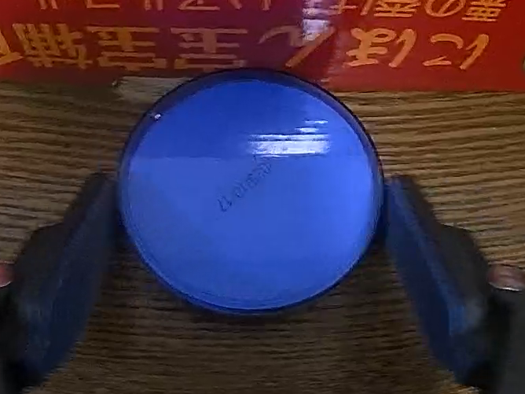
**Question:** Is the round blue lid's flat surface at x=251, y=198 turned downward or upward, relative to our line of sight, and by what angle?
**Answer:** upward by 16 degrees

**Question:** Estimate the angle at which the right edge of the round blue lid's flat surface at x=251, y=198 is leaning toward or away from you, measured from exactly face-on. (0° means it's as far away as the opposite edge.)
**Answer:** away from me by 1 degree

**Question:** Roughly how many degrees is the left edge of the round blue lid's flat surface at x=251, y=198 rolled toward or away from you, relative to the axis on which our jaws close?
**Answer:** away from me by 1 degree

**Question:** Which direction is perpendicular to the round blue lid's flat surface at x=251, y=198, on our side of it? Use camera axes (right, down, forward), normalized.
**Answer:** x=0.03, y=-0.29, z=-0.96

